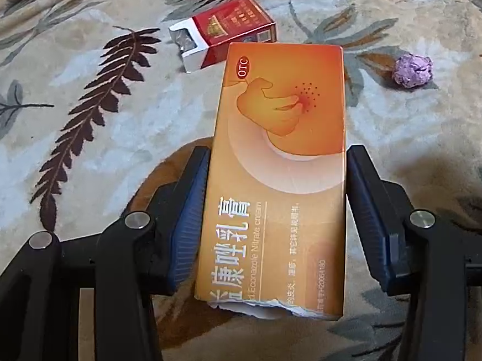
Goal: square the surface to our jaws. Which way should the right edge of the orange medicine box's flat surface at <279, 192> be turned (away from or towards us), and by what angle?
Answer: Turn it towards us by 2 degrees.
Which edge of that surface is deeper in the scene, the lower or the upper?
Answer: Upper.
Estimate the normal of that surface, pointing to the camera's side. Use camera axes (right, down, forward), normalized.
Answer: [-0.06, -0.27, -0.96]
